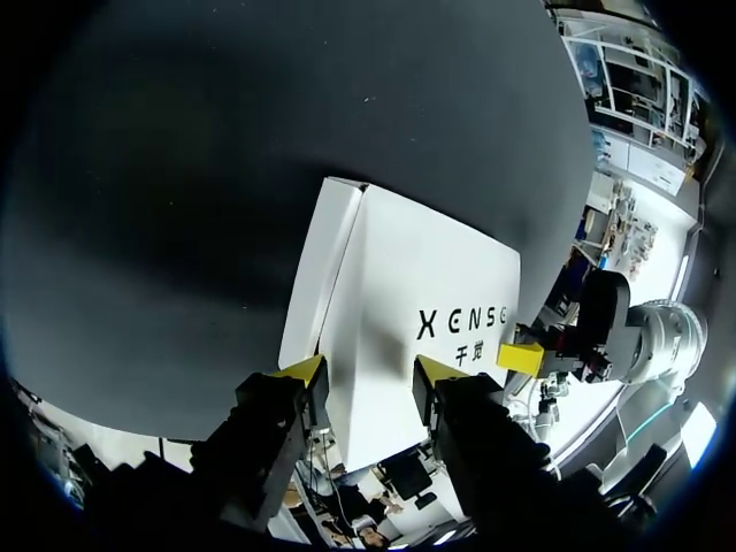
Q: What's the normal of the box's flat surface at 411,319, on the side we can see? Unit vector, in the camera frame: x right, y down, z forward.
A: (0.58, 0.07, -0.81)
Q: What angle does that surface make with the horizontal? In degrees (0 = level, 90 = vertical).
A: 23°
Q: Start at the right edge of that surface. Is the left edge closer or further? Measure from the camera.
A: closer
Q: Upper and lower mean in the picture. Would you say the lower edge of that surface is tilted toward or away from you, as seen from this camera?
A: away
